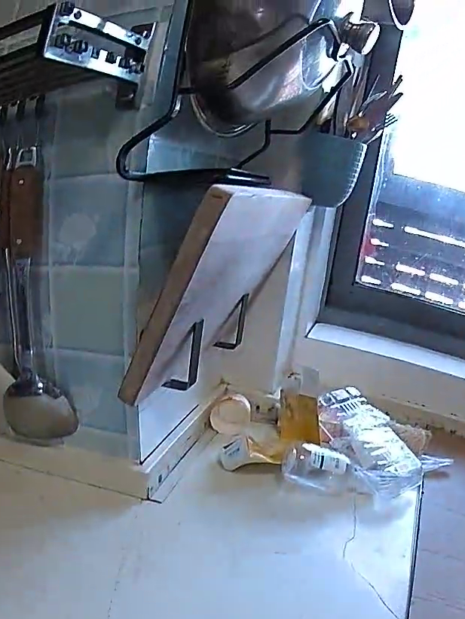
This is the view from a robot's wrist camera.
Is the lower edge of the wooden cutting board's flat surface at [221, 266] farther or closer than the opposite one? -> farther
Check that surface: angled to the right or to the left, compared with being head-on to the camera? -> right
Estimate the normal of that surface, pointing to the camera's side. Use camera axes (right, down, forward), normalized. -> [0.84, 0.51, -0.21]
